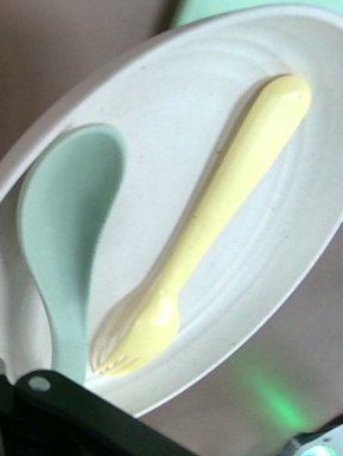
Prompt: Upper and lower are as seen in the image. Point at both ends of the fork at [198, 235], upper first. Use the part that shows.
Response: [296, 75] and [108, 381]

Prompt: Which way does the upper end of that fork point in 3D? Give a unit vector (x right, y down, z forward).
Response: (0.47, -0.84, -0.27)

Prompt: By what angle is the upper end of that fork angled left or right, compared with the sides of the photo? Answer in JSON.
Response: {"direction": "right", "degrees": 32}

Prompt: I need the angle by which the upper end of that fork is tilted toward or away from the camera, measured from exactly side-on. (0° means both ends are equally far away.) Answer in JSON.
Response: {"direction": "toward", "degrees": 17}

